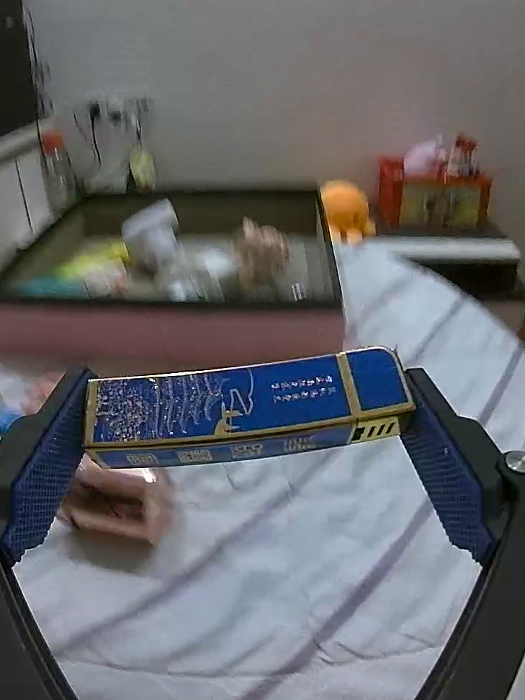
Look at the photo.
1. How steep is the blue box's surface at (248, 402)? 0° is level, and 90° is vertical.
19°
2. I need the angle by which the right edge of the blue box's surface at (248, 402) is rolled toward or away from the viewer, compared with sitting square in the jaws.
2° toward
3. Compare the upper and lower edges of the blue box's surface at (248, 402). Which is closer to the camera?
lower
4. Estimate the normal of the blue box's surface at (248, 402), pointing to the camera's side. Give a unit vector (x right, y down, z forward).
[0.01, -0.52, -0.86]
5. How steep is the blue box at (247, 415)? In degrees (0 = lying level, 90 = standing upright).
1°
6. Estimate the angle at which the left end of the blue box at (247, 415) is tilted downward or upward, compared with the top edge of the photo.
6° down
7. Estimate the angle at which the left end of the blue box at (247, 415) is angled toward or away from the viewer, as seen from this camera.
2° toward
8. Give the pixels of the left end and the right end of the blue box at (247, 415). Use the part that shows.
(80, 424) and (412, 390)
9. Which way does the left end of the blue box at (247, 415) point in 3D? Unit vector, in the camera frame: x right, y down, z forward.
[-0.99, 0.10, -0.08]
